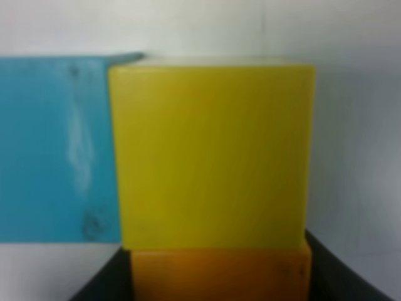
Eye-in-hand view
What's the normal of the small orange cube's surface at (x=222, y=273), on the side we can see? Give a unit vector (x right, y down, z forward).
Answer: (-0.03, 0.34, -0.94)
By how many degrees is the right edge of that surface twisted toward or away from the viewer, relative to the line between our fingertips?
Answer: Toward by 2°.
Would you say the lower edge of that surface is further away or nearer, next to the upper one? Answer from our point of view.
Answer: Further away.
